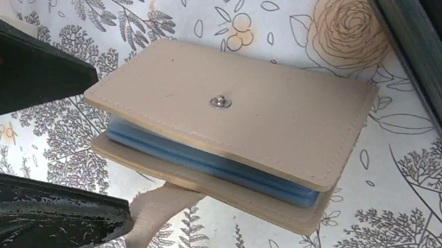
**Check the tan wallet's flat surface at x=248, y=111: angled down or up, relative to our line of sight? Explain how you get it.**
Normal (right, down, forward): x=0.10, y=-0.81, z=-0.58
Result: up

